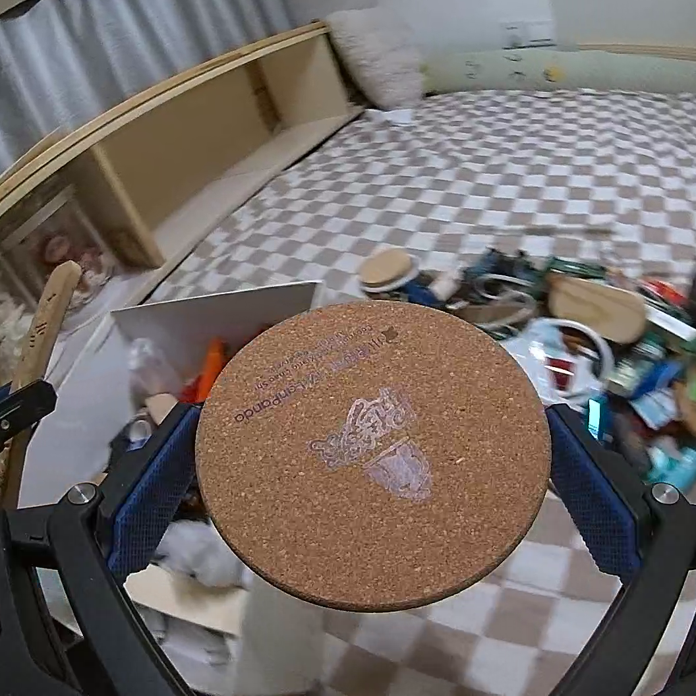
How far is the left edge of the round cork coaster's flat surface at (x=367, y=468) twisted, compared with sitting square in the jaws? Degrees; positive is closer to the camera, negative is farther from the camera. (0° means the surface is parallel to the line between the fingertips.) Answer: -3
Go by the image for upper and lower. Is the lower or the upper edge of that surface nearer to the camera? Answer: lower
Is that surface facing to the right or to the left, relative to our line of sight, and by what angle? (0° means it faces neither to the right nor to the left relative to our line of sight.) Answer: 4 degrees left
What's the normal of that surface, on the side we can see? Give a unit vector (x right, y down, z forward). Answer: x=-0.09, y=-0.63, z=-0.77
